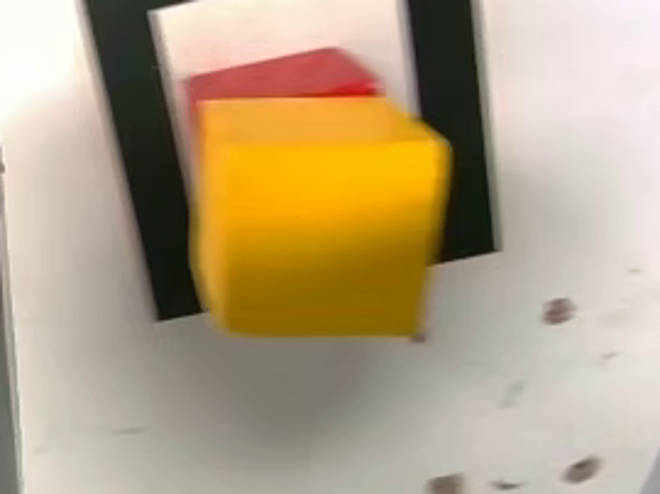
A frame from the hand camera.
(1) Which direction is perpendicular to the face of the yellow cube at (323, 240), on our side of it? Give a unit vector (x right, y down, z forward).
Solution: (0.17, 0.41, -0.90)
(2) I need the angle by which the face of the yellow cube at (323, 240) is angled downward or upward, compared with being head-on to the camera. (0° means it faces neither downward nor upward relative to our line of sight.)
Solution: down by 24 degrees
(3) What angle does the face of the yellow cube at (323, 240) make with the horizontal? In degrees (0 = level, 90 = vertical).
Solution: 4 degrees
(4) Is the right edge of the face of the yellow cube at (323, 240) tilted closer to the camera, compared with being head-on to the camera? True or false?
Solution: false
